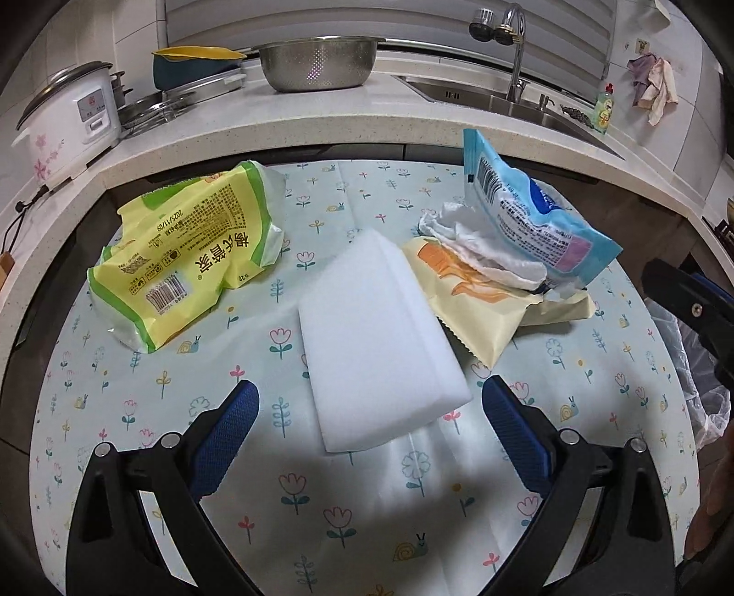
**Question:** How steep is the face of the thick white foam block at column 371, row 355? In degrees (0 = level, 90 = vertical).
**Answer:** 43 degrees.

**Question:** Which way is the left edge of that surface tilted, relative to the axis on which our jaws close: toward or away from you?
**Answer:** Away.

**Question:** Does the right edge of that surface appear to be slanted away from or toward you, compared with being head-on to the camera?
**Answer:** Toward.

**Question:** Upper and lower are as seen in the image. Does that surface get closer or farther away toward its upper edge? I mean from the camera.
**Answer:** Farther away.

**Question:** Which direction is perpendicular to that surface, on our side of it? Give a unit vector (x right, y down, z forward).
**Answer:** (-0.64, -0.29, -0.71)

